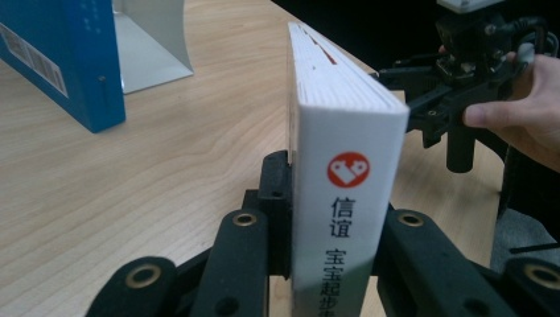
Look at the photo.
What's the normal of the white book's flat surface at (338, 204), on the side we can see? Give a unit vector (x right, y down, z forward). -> [-0.03, 0.46, -0.89]
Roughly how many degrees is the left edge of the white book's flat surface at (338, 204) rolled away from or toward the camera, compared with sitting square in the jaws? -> 1 deg away
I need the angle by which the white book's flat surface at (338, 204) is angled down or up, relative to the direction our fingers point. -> 10 deg down
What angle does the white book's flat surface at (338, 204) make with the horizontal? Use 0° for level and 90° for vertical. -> 72 deg
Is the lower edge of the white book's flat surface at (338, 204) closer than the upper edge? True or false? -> false
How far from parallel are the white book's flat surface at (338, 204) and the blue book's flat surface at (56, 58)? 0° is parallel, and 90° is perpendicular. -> 31 deg
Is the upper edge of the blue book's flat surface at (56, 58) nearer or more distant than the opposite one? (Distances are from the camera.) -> nearer
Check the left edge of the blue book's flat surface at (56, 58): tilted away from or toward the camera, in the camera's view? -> away
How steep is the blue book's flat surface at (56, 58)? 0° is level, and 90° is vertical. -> 88 deg
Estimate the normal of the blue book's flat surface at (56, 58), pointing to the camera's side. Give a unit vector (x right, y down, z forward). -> [-0.52, 0.53, -0.67]
